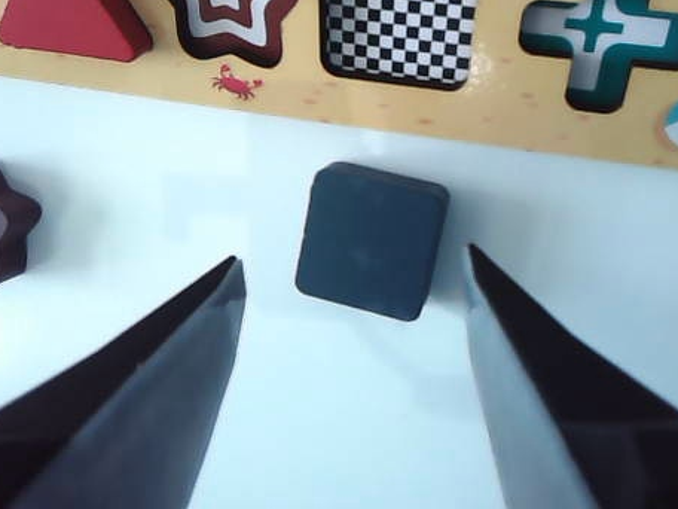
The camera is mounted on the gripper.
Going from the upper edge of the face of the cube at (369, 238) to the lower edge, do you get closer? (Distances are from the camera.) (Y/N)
N
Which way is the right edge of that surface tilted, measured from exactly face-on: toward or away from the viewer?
toward the viewer
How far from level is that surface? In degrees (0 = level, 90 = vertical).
3 degrees
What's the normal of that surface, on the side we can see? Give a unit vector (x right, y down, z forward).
[-0.26, 0.31, -0.91]
